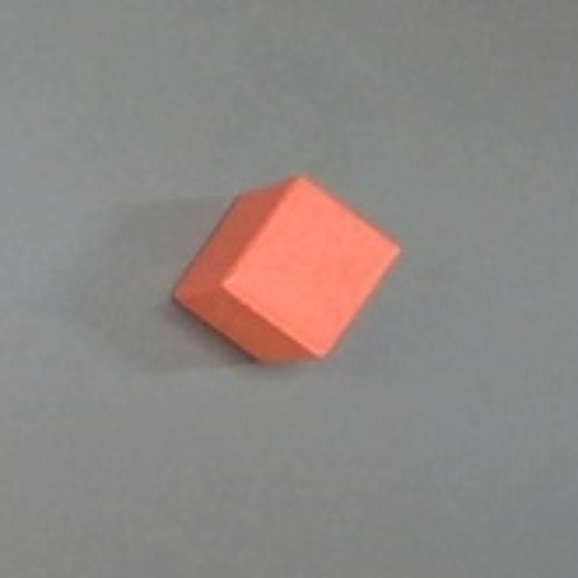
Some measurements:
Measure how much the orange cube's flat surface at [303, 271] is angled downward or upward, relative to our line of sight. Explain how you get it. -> Normal (right, down, forward): x=0.45, y=0.02, z=-0.89
Result: Down by 1 degree.
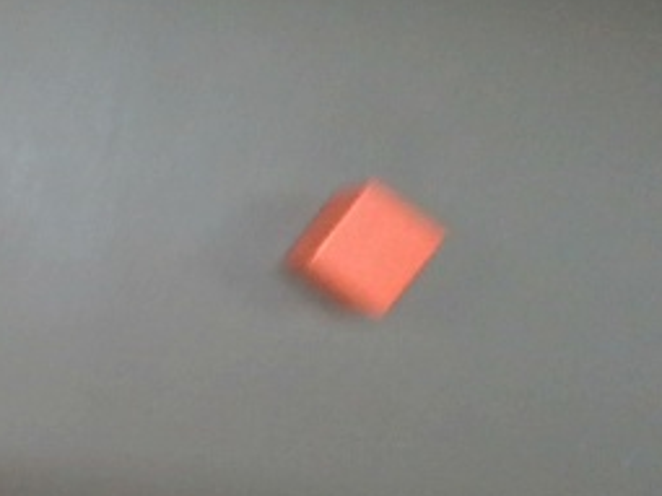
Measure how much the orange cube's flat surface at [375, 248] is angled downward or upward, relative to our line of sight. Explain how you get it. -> Normal (right, down, forward): x=0.32, y=0.05, z=-0.95
Result: Down by 3 degrees.
